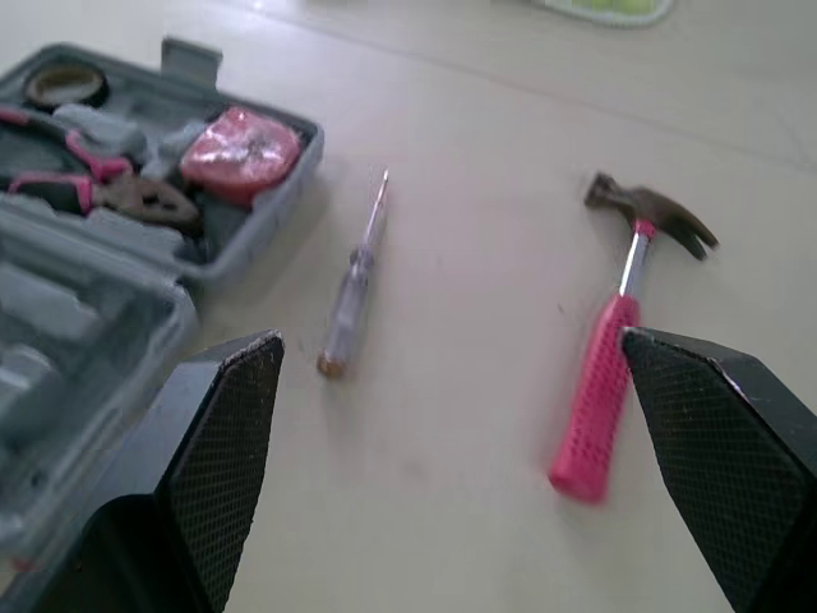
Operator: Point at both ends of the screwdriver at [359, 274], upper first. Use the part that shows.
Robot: [390, 170] and [329, 378]
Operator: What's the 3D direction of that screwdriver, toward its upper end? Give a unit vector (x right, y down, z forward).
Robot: x=0.18, y=-0.84, z=0.51
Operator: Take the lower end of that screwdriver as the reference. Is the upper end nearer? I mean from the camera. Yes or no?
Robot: No.
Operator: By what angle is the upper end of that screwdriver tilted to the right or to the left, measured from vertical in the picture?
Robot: 16 degrees to the right.
